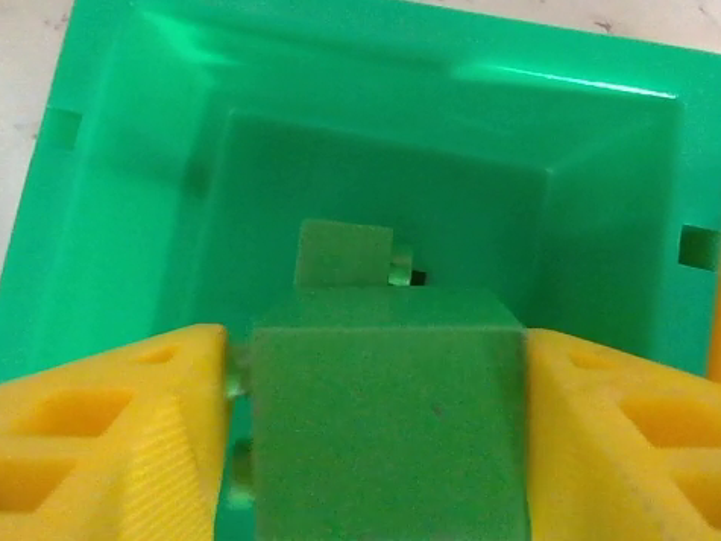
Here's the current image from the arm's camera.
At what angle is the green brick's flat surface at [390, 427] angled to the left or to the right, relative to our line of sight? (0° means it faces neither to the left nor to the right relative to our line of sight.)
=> 6 degrees to the right
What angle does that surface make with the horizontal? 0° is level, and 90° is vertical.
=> 5 degrees
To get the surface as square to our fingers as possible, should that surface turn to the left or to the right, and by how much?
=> turn it 5 degrees to the left
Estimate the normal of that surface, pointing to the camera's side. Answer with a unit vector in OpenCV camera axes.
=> x=0.05, y=0.06, z=-1.00
